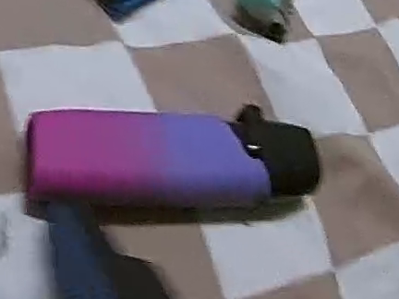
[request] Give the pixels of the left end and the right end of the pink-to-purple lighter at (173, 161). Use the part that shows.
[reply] (24, 151) and (320, 166)
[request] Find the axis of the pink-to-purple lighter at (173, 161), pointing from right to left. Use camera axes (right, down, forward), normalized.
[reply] (-0.88, -0.06, -0.47)
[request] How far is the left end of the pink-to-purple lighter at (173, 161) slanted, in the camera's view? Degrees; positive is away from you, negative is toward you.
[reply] -28
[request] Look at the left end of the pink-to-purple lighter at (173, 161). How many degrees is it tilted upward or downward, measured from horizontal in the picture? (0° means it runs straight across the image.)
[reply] upward by 3 degrees
